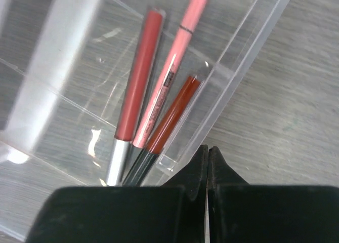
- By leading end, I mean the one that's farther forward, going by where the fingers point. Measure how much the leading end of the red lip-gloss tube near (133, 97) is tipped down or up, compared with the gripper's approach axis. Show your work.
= Ends: upper (157, 8); lower (111, 185)
Axis, lower to upper (right, down, forward): x=0.28, y=-0.93, z=-0.24
Fingers: x=0.12, y=-0.76, z=0.64
Result: Up by 52 degrees.
